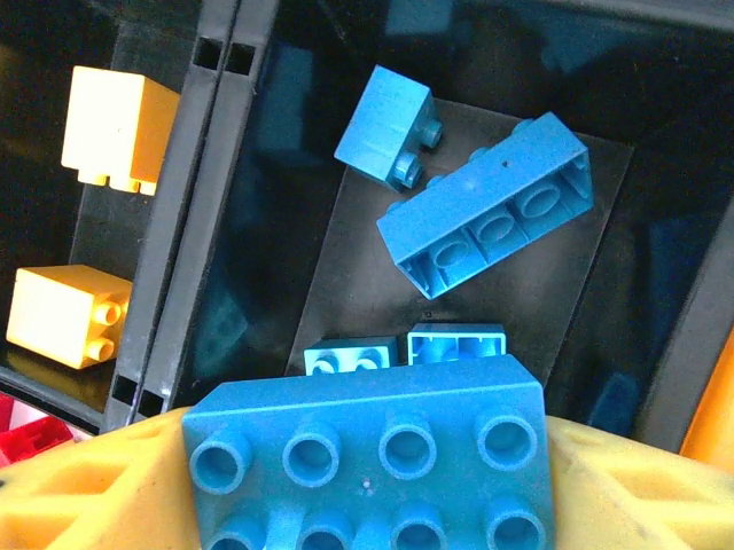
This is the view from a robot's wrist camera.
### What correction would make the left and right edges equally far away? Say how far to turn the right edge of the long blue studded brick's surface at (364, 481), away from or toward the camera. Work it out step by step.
Normal (right, down, forward): [-0.07, 0.07, -1.00]
Result: turn it 5° away from the camera

